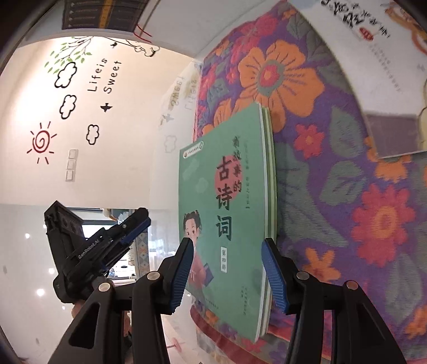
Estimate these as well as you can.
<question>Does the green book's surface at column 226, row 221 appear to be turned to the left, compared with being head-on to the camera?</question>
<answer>Yep.</answer>
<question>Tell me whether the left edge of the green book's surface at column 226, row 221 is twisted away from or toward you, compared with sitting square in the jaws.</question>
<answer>Away from me.</answer>
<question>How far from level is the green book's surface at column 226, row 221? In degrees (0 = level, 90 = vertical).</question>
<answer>2 deg.</answer>
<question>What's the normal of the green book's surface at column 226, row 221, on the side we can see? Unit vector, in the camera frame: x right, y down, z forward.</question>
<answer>x=-0.82, y=-0.09, z=-0.57</answer>
